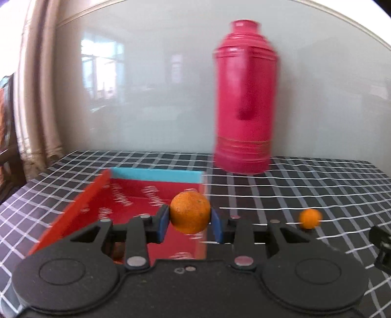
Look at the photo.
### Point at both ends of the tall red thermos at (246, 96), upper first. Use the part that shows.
(245, 19) and (240, 174)

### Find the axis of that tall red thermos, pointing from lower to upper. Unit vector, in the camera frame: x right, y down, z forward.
[-0.01, -0.92, -0.39]

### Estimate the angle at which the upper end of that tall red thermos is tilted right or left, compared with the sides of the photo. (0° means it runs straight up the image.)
2 degrees right.

